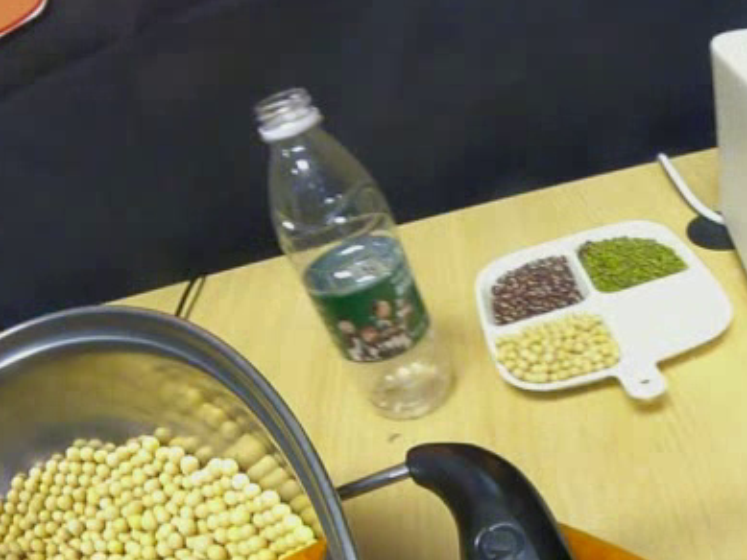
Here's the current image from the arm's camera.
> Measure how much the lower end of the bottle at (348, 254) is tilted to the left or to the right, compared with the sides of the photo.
To the right by 25°
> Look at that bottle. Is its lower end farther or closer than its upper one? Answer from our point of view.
Farther
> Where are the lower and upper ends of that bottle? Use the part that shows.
(426, 414) and (275, 94)
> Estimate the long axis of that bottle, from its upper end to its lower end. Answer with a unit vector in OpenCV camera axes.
x=0.35, y=0.85, z=0.40
